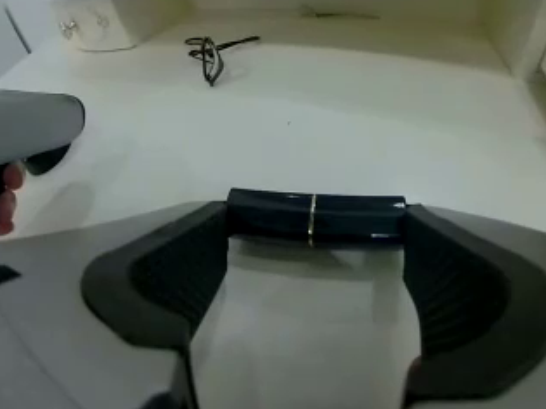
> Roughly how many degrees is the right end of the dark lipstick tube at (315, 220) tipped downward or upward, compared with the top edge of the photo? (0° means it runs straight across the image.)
downward by 3°
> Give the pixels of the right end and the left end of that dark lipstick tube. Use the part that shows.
(407, 220) and (224, 211)
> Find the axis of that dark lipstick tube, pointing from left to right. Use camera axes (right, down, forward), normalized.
x=0.97, y=0.08, z=-0.22
